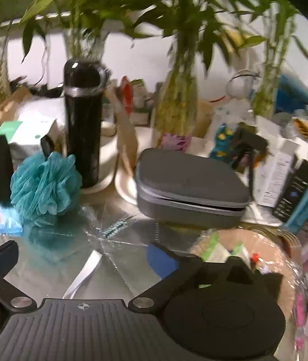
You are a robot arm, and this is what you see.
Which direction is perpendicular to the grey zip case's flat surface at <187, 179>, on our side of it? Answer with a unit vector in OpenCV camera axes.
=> [0.15, -0.82, -0.56]
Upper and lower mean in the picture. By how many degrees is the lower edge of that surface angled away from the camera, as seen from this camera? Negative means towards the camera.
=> -57
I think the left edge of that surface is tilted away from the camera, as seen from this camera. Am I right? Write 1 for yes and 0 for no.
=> 0
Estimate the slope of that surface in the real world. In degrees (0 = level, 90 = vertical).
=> 7°
